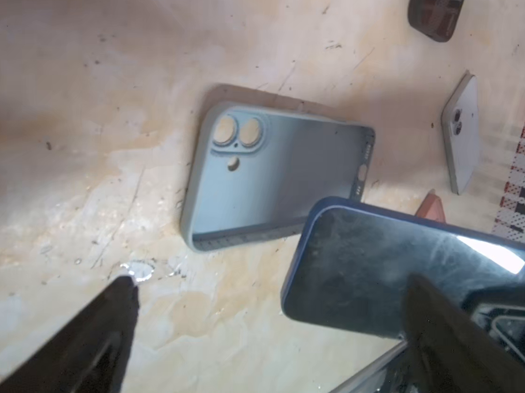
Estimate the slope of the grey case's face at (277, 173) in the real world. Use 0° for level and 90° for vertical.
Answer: 1°
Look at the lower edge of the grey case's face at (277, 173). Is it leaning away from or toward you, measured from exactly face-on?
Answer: away from me
